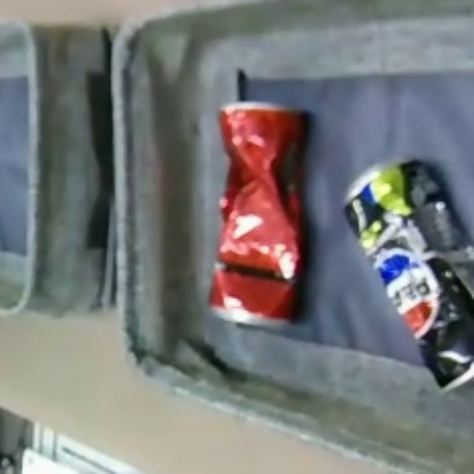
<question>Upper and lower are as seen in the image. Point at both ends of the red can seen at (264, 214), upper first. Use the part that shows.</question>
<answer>(267, 104) and (256, 324)</answer>
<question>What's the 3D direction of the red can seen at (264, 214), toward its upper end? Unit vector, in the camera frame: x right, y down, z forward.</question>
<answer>(0.07, -0.99, -0.09)</answer>
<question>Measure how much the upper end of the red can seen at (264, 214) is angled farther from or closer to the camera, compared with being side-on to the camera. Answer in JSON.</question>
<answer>{"direction": "closer", "degrees": 3}</answer>
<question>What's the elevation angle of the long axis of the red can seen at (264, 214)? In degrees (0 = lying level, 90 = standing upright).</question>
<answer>3°</answer>
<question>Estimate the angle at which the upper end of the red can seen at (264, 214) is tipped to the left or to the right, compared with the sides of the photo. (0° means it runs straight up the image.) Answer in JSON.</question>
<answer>{"direction": "right", "degrees": 3}</answer>
